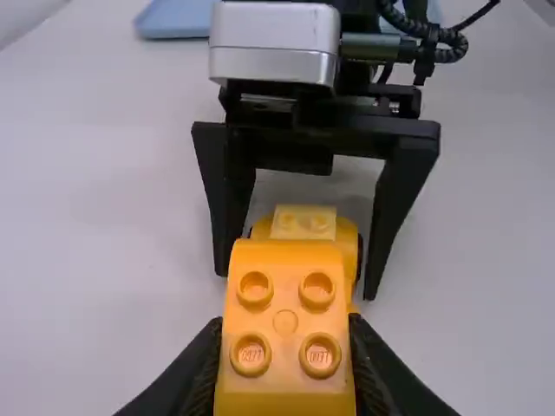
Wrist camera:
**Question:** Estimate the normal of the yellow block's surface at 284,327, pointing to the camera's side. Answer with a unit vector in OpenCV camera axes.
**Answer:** (-0.04, -0.55, -0.84)

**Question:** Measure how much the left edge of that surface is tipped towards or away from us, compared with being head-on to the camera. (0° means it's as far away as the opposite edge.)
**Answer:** 2 degrees away from us.

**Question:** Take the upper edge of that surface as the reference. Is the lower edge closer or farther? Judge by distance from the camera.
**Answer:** Closer.

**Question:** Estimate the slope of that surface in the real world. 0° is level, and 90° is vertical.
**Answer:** 8 degrees.

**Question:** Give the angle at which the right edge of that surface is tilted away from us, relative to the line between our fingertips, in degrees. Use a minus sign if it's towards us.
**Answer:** -1

